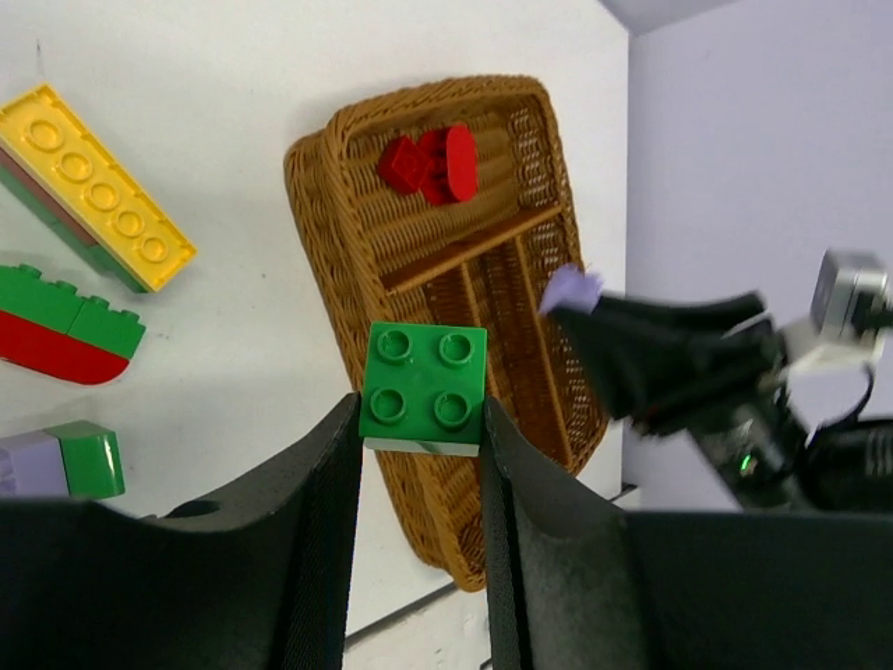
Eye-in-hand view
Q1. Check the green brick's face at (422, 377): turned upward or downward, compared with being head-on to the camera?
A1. up

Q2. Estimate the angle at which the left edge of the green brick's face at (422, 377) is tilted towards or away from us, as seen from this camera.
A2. away by 3°

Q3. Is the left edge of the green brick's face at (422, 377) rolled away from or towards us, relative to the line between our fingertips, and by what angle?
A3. 0°

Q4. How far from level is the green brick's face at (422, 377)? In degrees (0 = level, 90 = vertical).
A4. 54°

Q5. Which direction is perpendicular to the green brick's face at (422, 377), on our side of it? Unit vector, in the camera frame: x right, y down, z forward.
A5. (0.00, -0.40, -0.91)

